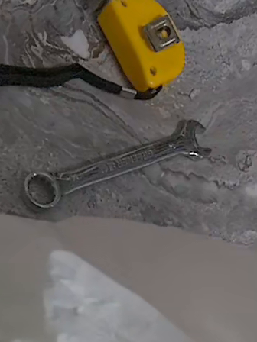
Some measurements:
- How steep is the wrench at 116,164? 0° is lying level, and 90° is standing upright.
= 1°.
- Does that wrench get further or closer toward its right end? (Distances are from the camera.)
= Further.
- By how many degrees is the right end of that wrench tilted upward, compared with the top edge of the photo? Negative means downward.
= 18
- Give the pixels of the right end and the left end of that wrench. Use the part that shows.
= 207,134 and 25,194
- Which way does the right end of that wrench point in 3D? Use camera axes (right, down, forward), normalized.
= (0.71, -0.22, 0.67)
